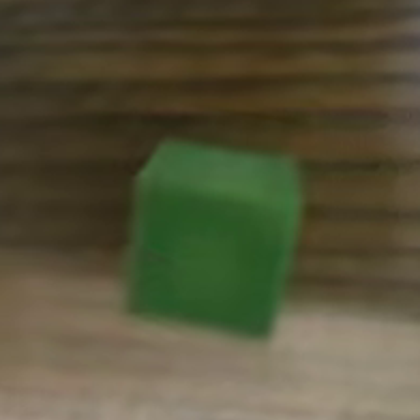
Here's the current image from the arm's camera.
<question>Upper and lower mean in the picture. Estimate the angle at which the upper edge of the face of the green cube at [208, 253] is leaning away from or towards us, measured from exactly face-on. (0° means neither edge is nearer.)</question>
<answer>towards us by 17 degrees</answer>
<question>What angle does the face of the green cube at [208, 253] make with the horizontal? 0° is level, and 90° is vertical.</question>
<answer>4 degrees</answer>
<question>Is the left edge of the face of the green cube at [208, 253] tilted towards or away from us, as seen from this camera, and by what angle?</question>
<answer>away from us by 3 degrees</answer>
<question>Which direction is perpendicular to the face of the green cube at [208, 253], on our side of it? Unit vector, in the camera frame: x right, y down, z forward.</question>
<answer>[-0.05, 0.24, -0.97]</answer>
